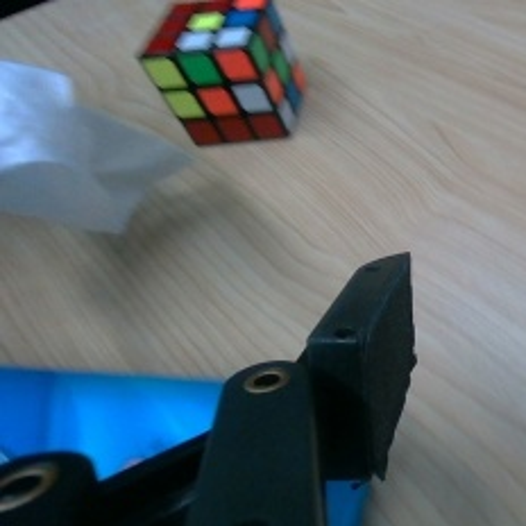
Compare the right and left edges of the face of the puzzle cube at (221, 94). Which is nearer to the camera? the right edge
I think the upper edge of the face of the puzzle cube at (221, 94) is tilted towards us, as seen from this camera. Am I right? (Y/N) Y
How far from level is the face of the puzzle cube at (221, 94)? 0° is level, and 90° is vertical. 90°
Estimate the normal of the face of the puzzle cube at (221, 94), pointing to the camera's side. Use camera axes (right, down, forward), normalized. [-0.20, 0.79, -0.57]
